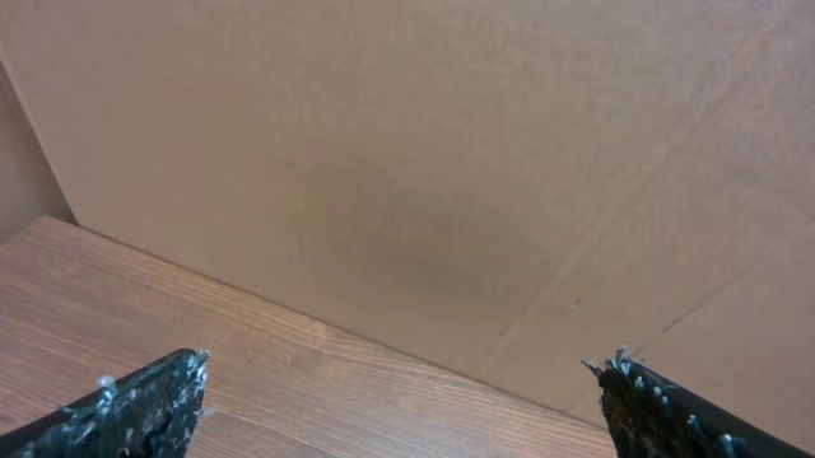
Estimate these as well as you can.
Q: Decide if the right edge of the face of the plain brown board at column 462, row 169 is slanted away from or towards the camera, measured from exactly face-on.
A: towards the camera
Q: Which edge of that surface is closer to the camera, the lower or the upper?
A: the upper edge
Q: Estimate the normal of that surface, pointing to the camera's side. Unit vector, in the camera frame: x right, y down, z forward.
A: (-0.29, 0.64, -0.71)
